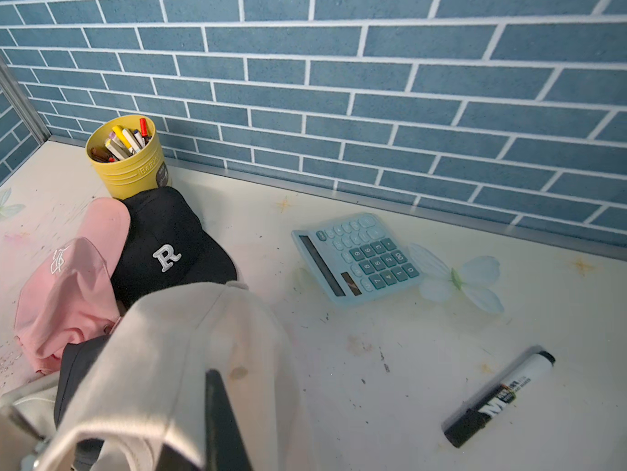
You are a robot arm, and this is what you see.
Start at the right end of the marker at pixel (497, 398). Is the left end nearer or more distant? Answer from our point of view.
Nearer
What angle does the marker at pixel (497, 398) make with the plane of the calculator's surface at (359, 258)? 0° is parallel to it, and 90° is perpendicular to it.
6°
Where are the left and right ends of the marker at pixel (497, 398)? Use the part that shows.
(450, 441) and (548, 353)
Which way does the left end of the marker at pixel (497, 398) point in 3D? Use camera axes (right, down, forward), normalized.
[-0.75, 0.48, -0.46]
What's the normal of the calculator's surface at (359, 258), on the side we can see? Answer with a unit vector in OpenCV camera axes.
[0.23, -0.60, -0.77]
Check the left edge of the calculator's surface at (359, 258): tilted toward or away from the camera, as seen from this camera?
Toward
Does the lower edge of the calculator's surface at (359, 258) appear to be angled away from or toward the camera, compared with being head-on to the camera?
Toward
